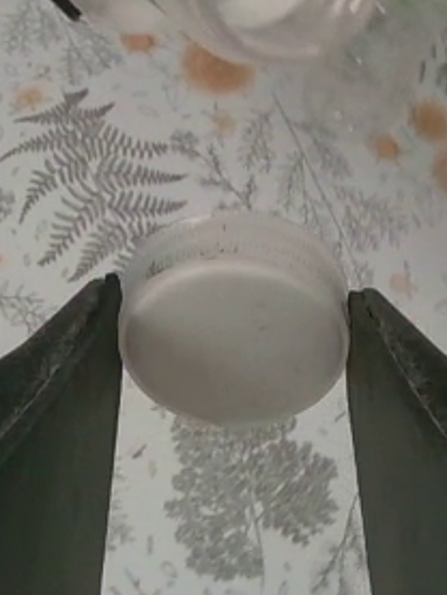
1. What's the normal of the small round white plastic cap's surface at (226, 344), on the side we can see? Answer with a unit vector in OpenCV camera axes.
[0.00, 0.61, -0.80]
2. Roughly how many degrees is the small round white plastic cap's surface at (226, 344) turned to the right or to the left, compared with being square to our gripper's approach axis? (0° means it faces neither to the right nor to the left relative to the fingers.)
right by 2°
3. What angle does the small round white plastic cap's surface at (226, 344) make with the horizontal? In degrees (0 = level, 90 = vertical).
56°
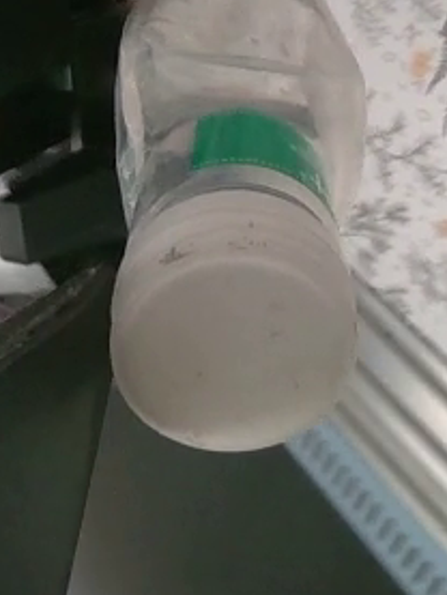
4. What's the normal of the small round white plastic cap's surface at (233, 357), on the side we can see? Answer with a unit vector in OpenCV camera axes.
[-0.06, 0.49, -0.87]
